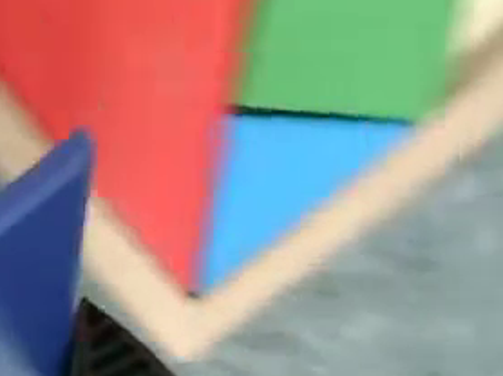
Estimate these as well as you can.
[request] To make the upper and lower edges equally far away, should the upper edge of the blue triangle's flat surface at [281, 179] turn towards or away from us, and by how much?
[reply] turn it away from us by 15°
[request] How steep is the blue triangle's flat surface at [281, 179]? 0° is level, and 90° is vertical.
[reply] 2°
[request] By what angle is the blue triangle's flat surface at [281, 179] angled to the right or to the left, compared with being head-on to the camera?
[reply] to the right by 21°
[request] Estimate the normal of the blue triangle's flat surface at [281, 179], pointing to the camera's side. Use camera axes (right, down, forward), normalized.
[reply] x=0.33, y=0.25, z=-0.91
